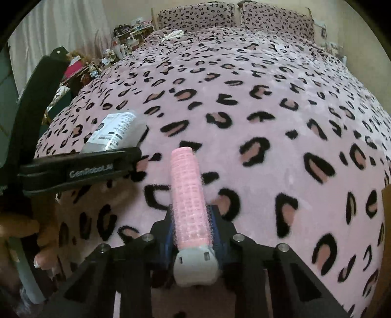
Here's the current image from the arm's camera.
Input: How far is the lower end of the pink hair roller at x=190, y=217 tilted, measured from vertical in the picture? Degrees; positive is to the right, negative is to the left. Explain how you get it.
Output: Ends: lower x=199, y=285; upper x=182, y=147
Result: 7
